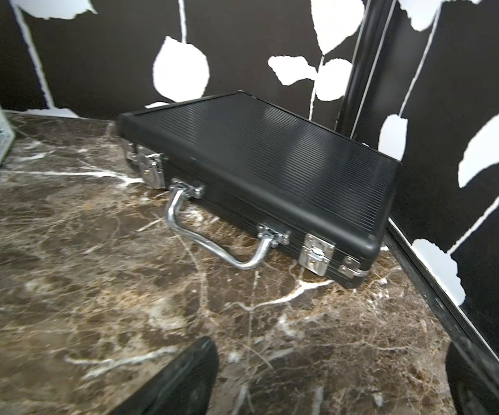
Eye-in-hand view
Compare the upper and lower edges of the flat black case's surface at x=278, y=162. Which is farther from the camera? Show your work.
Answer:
Normal (right, down, forward): [0.05, -0.76, -0.65]
Result: The upper edge.
